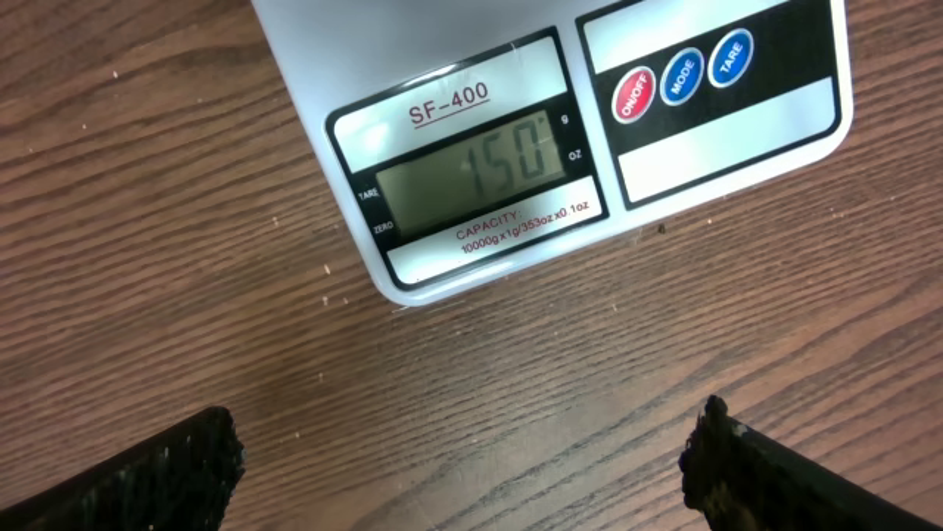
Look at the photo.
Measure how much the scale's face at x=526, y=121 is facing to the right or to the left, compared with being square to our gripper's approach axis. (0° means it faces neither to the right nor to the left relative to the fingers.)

right by 4°

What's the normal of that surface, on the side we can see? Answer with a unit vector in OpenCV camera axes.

[0.06, 0.28, -0.96]

